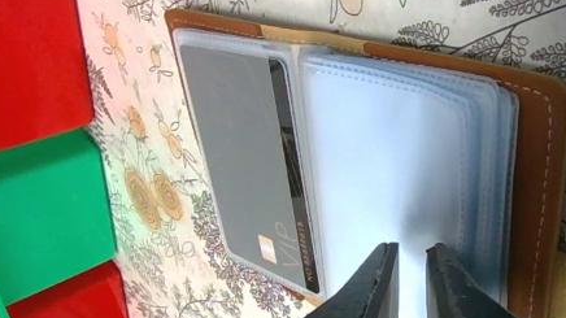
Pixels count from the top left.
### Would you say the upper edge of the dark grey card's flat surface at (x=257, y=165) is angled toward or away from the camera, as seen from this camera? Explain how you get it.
Normal (right, down, forward): x=-0.77, y=0.35, z=-0.53
Result: toward the camera

